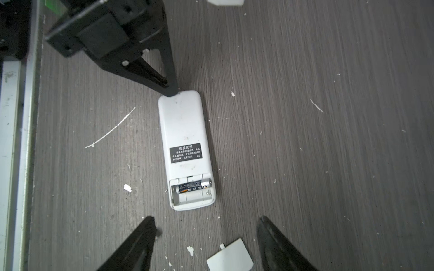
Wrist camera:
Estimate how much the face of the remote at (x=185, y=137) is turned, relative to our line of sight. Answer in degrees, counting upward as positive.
8
